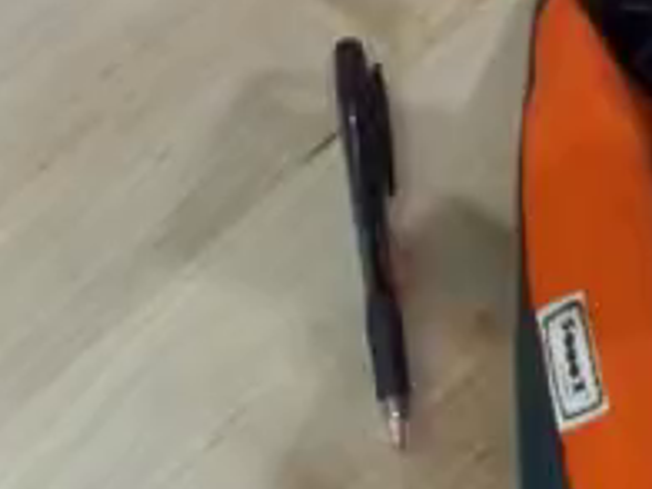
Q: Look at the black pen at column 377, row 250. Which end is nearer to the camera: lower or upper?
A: the lower end
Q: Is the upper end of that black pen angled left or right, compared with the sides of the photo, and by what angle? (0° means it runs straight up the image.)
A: left by 6 degrees
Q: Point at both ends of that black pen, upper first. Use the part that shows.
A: column 356, row 40 and column 397, row 447
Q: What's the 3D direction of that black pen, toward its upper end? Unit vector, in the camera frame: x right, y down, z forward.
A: x=-0.07, y=-0.90, z=0.43
